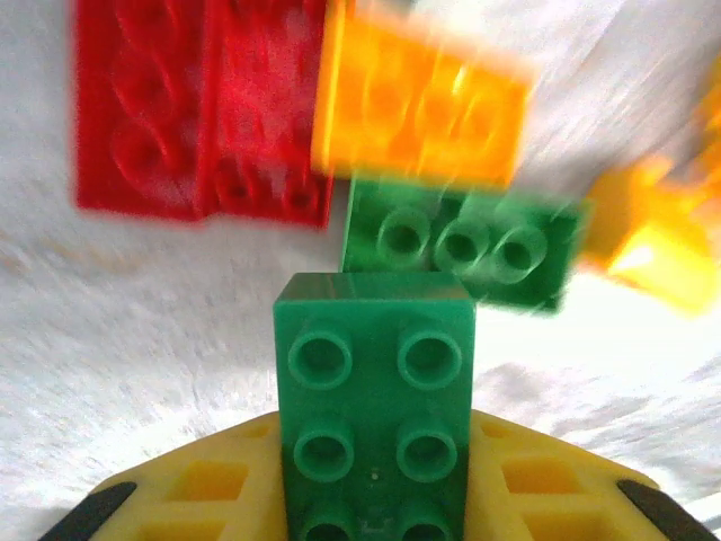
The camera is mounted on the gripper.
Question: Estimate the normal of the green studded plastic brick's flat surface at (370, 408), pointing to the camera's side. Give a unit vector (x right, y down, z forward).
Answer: (-0.01, 0.17, -0.99)

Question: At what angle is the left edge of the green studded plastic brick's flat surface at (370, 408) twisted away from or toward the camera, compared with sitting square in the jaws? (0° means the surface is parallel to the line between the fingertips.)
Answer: 1 degree toward the camera

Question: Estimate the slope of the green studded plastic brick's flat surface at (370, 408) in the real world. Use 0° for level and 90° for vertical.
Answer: 5 degrees

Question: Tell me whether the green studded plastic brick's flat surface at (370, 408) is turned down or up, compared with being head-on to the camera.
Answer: down

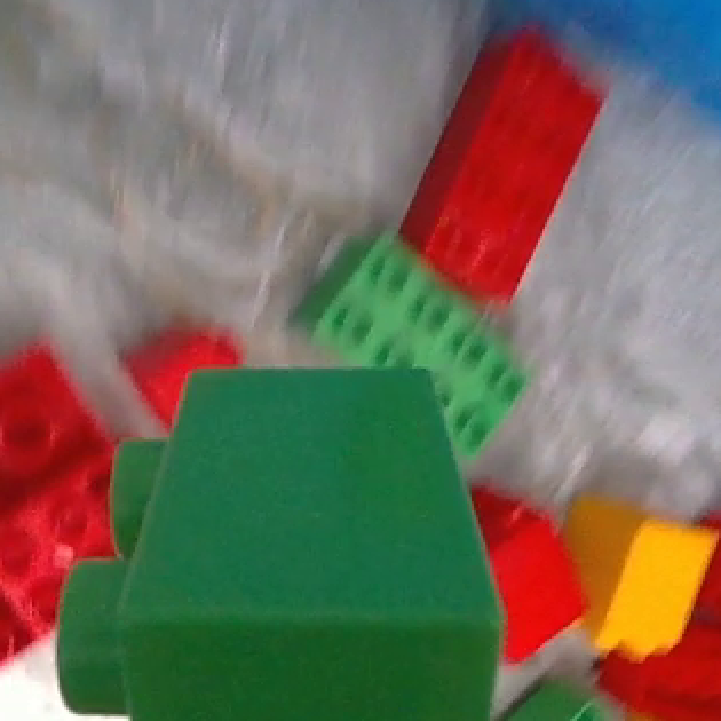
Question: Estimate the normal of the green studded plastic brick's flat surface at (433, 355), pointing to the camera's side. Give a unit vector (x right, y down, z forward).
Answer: (0.44, 0.13, -0.89)

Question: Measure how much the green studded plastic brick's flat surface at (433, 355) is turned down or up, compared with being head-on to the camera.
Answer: 8 degrees down

